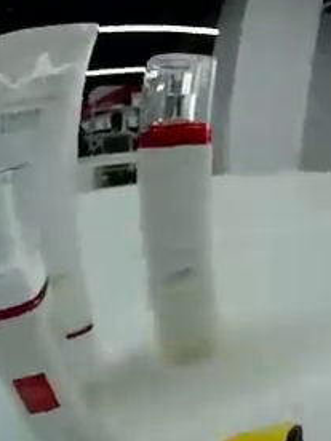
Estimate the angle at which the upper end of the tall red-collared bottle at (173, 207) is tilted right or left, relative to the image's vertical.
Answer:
Left by 2 degrees
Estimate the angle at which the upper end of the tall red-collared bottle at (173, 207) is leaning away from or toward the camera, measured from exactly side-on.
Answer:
Toward by 9 degrees
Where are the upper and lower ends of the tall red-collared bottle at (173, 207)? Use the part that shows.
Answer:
(181, 54) and (193, 359)
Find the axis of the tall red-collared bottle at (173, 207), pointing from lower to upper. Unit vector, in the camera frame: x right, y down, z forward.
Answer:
x=-0.08, y=-0.98, z=-0.17
